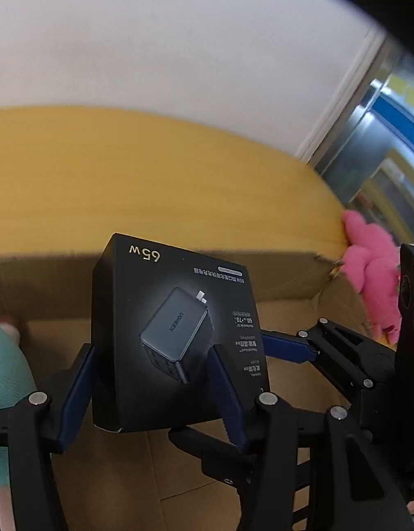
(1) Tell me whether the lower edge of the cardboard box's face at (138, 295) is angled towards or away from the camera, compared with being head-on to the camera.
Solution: Towards.
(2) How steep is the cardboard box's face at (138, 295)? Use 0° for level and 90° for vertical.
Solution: 14°.
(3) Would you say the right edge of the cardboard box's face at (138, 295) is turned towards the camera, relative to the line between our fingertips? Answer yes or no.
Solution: No.
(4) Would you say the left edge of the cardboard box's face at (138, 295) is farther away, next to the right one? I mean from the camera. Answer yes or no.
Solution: No.
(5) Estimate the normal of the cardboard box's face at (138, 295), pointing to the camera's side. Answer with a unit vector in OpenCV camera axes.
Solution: x=0.62, y=-0.42, z=-0.66
